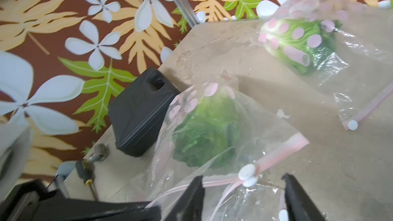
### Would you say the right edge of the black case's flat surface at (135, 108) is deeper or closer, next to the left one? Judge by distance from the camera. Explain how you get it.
Normal (right, down, forward): (-0.55, -0.52, -0.65)
Result: closer

